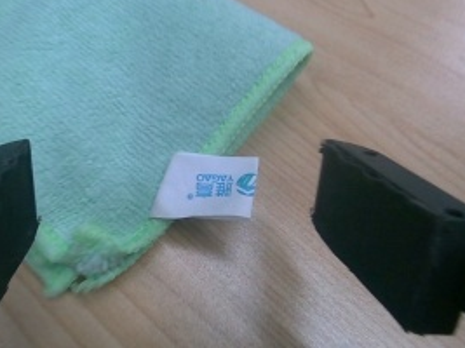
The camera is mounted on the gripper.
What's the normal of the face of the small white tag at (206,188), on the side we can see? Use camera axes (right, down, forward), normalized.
(-0.09, -0.19, -0.98)
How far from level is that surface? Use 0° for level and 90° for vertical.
20 degrees
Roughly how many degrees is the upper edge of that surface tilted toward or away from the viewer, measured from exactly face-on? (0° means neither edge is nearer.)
9 degrees away from the viewer
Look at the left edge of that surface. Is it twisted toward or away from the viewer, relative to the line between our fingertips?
away from the viewer
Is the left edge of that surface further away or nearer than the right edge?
further away
